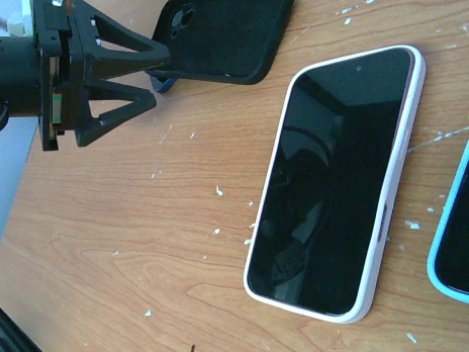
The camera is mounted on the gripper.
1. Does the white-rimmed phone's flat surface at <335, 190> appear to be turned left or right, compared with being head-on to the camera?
left
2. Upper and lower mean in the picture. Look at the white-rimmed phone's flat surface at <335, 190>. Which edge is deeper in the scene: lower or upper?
upper
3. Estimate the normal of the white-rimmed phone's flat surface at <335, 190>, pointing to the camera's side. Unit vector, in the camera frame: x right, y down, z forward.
(-0.62, -0.33, -0.71)
